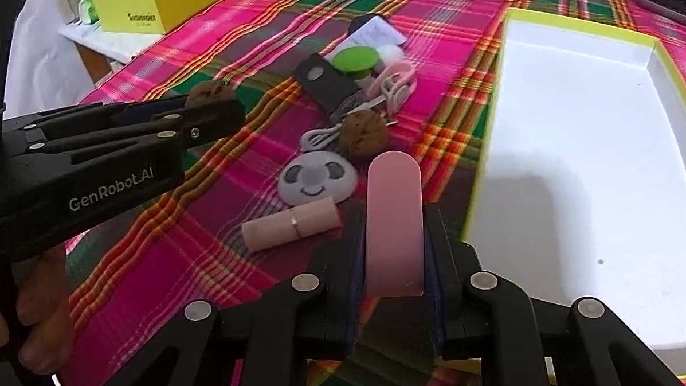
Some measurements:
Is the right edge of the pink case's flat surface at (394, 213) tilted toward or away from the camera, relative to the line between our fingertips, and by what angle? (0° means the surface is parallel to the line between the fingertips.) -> Toward by 5°
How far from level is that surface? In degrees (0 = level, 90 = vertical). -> 11°
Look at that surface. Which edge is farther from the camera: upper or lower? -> Upper
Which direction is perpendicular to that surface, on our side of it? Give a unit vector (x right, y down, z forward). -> (-0.19, -0.45, -0.87)
